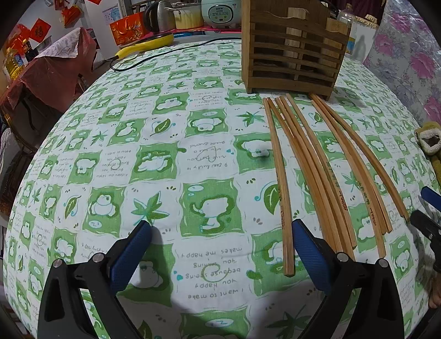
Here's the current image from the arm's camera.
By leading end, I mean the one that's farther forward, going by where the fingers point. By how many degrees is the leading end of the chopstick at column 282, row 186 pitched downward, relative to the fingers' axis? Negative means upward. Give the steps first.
Ends: upper column 264, row 98; lower column 288, row 276
Axis, lower to upper (right, down, forward): (0.06, -0.83, 0.56)
Fingers: (-0.01, -0.24, 0.97)
Result: -42
